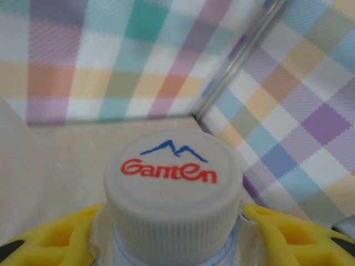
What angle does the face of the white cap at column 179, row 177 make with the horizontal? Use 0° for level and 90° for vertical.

28 deg

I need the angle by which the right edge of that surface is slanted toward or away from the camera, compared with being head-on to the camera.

0 deg

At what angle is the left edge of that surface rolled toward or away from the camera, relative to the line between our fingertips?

0 deg

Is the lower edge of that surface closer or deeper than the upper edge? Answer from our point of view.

Closer

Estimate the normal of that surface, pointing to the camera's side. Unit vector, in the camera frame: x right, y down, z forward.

[0.00, -0.81, -0.59]

